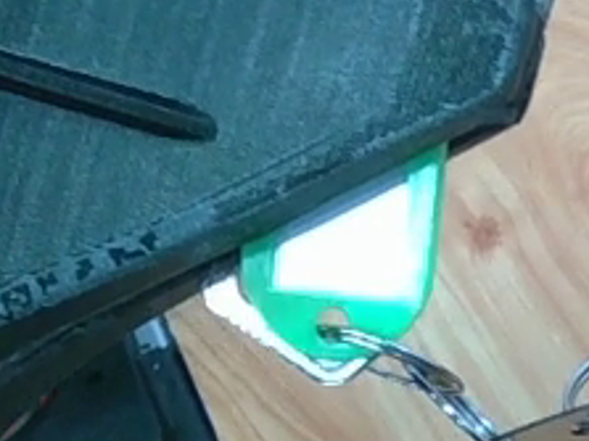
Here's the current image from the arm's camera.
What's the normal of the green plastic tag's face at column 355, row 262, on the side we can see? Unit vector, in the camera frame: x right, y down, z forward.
[-0.27, -0.07, -0.96]

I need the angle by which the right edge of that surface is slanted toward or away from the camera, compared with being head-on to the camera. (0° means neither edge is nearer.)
toward by 13°

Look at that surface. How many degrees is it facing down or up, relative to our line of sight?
up by 2°

